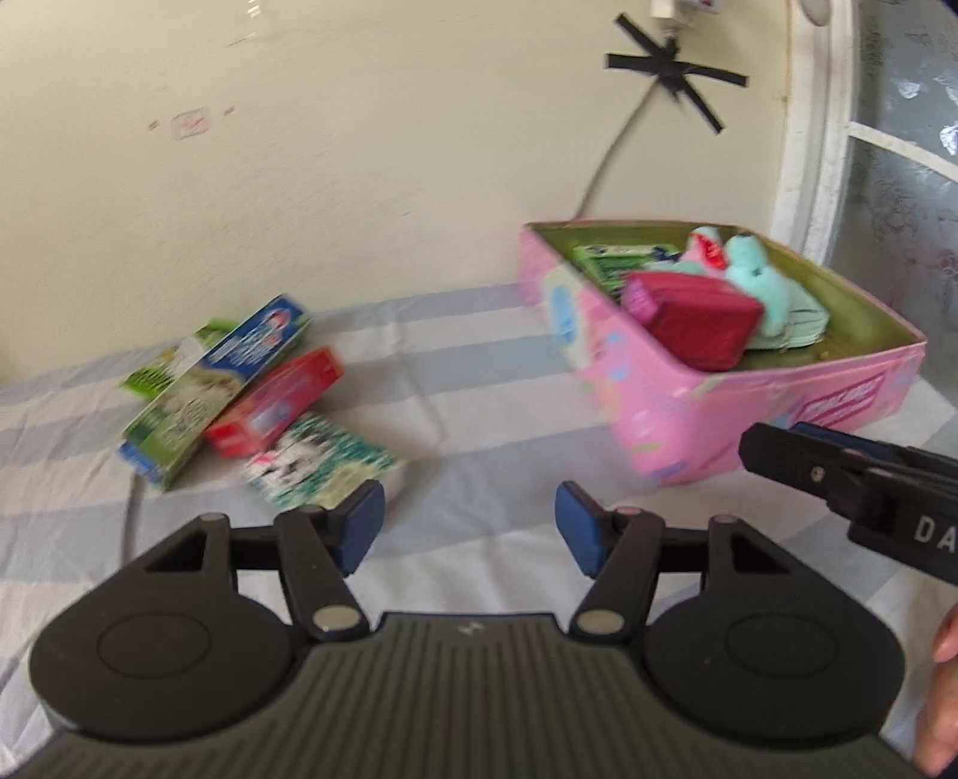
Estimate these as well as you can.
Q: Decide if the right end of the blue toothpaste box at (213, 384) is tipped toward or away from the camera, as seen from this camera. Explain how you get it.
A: Ends: right (299, 304); left (134, 470)
Axis, left to right (right, down, forward): [0.19, -0.57, 0.80]
Result: away from the camera
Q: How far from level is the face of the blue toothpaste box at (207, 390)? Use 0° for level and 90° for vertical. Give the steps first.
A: Normal (right, down, forward): [0.60, -0.58, -0.55]
Up: [-0.01, -0.81, -0.58]
Result: 38°
